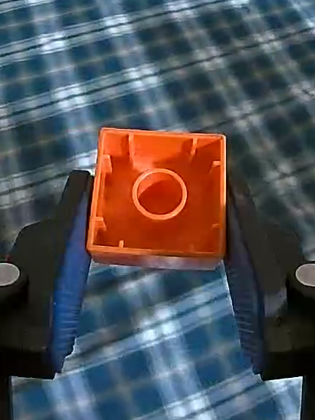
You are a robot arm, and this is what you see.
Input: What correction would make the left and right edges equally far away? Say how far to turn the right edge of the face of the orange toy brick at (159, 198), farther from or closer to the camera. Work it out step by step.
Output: Normal (right, down, forward): x=-0.02, y=-0.20, z=-0.98
Result: Turn it farther from the camera by 1°.
